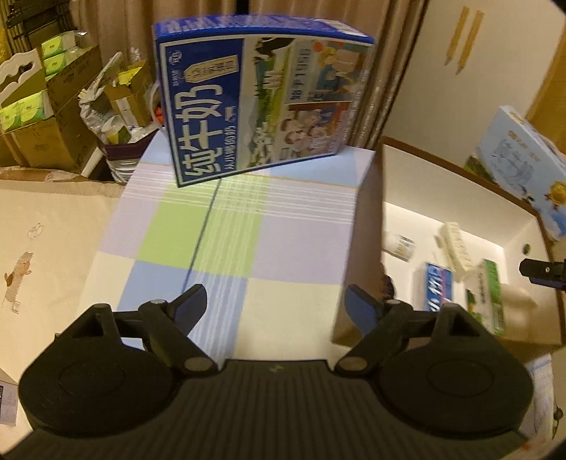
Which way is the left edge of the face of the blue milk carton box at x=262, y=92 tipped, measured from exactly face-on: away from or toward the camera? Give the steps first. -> Normal (right, down, forward): x=0.40, y=0.80, z=-0.45
Result: toward
